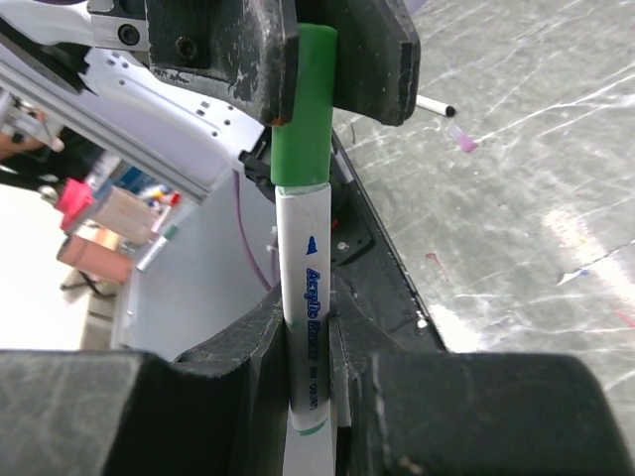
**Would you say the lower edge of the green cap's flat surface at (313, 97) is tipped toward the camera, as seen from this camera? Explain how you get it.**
Normal (right, down, forward): [0.07, 0.71, -0.70]
Result: no

